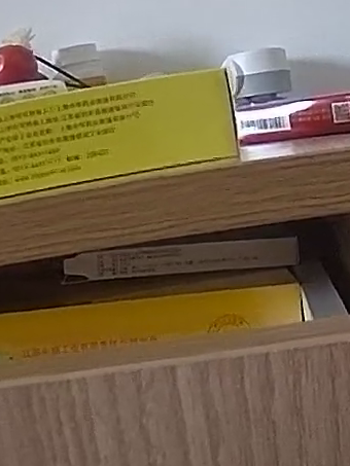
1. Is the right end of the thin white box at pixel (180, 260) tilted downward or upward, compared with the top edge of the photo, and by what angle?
Up by 5 degrees.
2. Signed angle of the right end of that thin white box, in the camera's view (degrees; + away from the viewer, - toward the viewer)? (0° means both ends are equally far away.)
6
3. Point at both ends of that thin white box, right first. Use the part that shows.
(299, 250) and (62, 271)
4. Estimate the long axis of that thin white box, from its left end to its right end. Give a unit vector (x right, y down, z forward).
(0.99, -0.08, 0.09)
